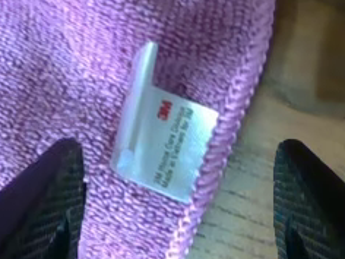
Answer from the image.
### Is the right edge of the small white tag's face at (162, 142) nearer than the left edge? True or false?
true

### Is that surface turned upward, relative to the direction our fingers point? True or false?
true

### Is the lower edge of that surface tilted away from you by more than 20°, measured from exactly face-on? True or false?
true

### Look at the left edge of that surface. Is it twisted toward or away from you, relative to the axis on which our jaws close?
away from me

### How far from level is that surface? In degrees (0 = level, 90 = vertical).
4°

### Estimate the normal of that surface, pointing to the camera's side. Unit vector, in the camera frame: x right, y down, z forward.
[-0.19, 0.47, -0.86]

